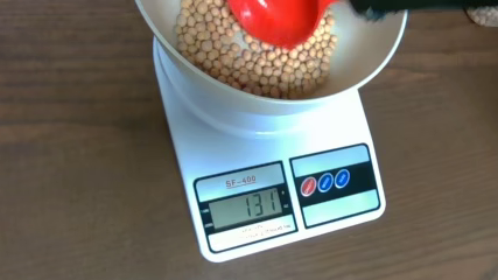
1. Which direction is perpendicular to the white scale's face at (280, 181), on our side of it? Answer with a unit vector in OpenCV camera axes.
[0.17, -0.19, -0.97]
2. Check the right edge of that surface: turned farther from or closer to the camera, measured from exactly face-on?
farther from the camera
